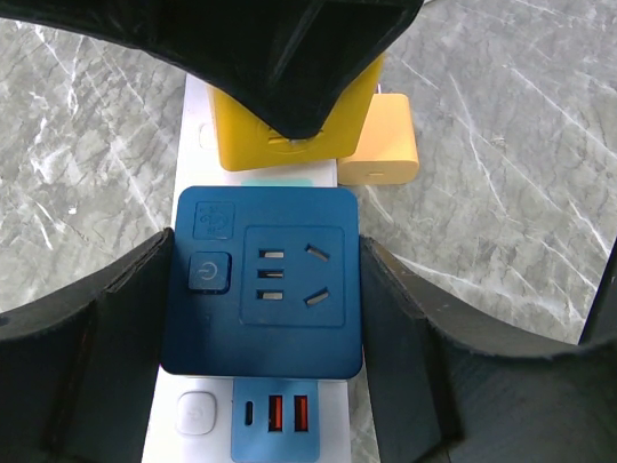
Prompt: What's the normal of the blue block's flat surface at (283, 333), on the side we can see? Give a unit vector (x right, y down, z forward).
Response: x=0.01, y=-0.28, z=-0.96

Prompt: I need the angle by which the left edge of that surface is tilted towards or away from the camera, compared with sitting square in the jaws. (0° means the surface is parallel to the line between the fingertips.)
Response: Away from the camera by 2°

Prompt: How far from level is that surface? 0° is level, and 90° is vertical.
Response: 3°

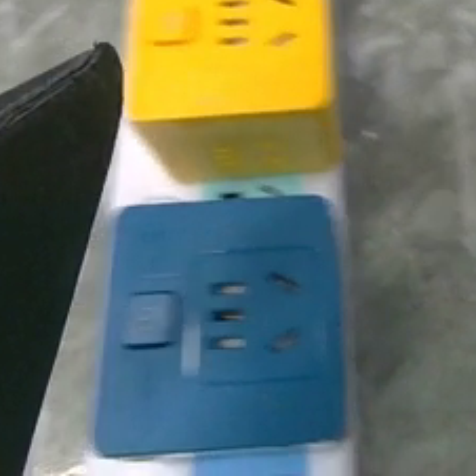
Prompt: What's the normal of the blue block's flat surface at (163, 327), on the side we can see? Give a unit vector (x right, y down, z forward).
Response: x=-0.15, y=-0.22, z=-0.96

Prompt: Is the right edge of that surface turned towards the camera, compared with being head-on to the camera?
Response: Yes

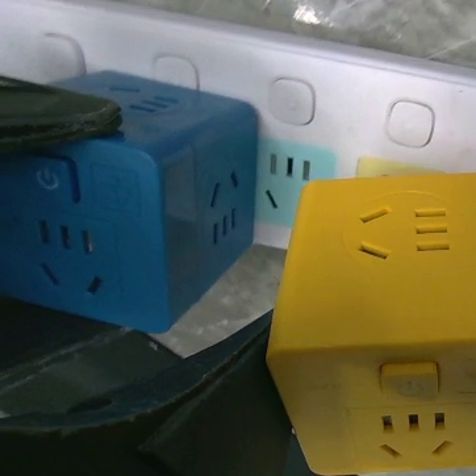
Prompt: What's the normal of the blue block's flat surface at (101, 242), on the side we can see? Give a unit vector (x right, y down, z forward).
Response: x=-0.42, y=0.45, z=-0.79

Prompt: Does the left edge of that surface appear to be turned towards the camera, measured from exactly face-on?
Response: No

